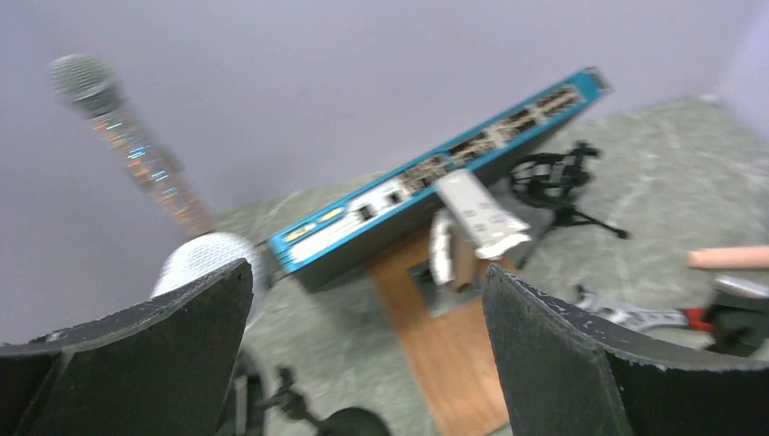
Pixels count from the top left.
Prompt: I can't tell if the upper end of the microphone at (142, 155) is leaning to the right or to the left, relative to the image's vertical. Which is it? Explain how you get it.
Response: Ends: upper (63, 56); lower (205, 235)
Result: left

